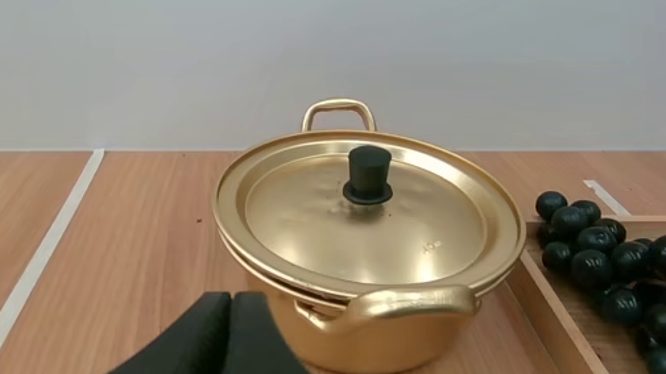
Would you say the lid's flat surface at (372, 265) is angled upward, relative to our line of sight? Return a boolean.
True

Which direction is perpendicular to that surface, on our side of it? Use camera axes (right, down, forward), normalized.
(0.07, -0.86, -0.51)

